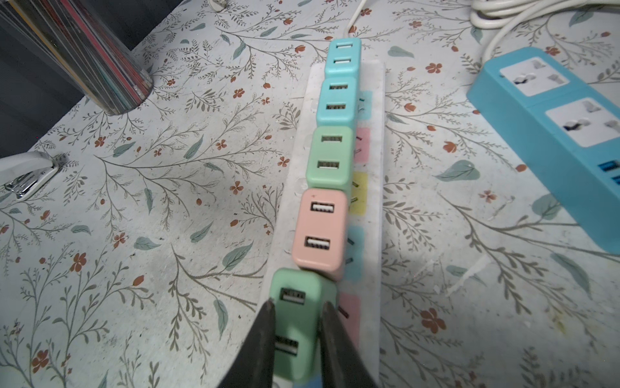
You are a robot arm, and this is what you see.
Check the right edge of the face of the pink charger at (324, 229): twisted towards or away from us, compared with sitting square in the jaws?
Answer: Towards.
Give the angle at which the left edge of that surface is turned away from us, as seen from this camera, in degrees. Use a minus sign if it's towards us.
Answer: 6
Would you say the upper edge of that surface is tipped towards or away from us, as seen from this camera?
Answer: Away.
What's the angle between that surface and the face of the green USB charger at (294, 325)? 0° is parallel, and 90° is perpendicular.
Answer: 0°.
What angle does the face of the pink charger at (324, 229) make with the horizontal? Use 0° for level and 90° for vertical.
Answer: 0°.
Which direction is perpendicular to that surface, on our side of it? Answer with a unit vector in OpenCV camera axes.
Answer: (-0.16, -0.43, -0.89)
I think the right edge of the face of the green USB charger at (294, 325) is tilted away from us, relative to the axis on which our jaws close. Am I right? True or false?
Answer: False.
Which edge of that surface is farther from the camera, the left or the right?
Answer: Left.
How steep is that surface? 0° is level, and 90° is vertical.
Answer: 0°.
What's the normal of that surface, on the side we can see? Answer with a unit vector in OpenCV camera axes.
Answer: (-0.16, -0.43, -0.89)
